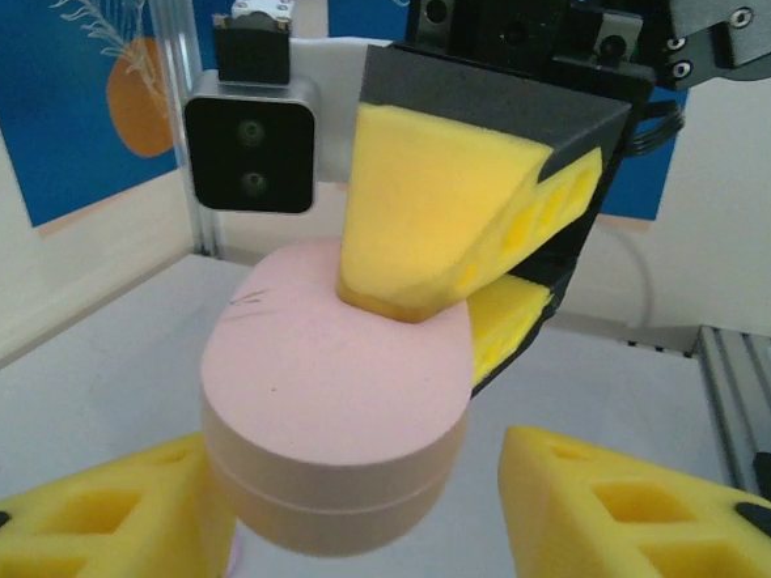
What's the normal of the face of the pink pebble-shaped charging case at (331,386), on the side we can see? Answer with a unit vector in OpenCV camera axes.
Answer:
(0.09, -0.76, -0.64)
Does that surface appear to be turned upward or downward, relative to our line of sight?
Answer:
Up
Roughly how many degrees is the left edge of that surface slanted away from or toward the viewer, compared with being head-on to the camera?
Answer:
Toward by 1°
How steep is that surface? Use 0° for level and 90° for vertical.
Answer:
11°
